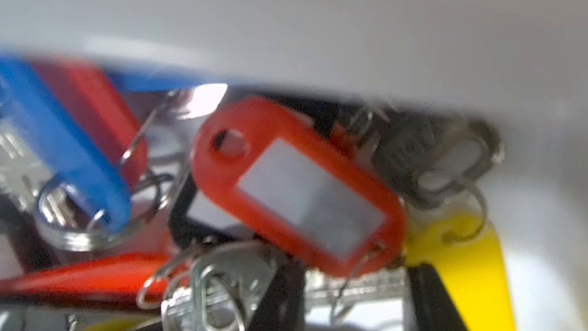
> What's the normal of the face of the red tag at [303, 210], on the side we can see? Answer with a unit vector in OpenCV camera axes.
(0.00, 0.49, -0.87)
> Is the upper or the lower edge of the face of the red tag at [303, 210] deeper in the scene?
the lower edge
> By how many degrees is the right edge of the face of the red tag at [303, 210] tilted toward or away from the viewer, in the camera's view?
away from the viewer by 1 degree
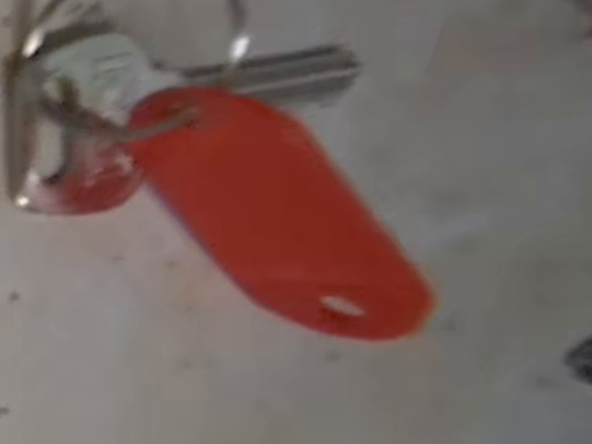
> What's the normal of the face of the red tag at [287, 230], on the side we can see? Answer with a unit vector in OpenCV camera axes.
(0.73, 0.04, -0.68)
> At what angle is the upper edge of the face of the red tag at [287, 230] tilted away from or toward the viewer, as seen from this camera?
toward the viewer by 4 degrees
